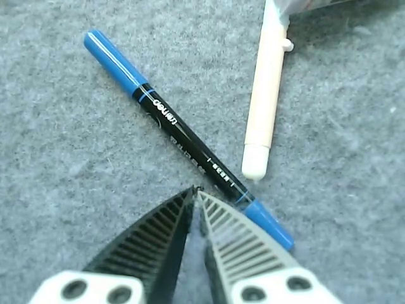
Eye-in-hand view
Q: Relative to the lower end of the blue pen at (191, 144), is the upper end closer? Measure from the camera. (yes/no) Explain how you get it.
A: Ends: upper (87, 33); lower (289, 250)
Axis, lower to upper (right, down, forward): (-0.68, -0.73, 0.12)
Result: No.
